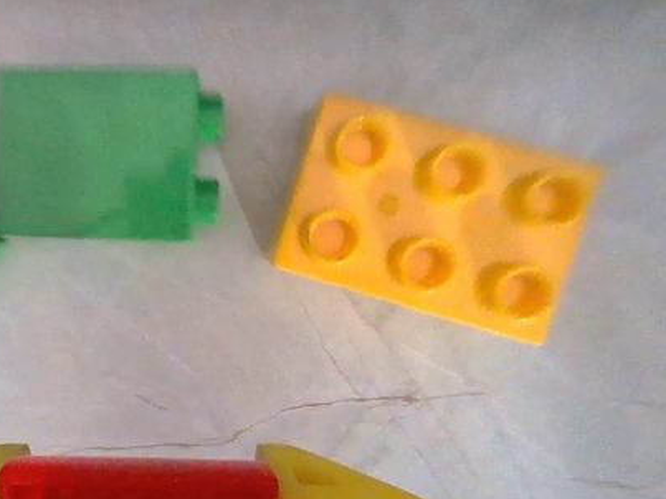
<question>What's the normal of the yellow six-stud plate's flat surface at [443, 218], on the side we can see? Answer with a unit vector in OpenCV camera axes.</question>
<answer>[0.21, 0.03, -0.98]</answer>
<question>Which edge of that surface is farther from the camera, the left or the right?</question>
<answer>Right.</answer>
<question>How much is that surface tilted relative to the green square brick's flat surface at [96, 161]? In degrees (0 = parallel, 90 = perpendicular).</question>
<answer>2°.</answer>
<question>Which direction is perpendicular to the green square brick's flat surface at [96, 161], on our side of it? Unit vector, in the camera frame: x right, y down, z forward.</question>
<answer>[0.21, 0.06, -0.98]</answer>
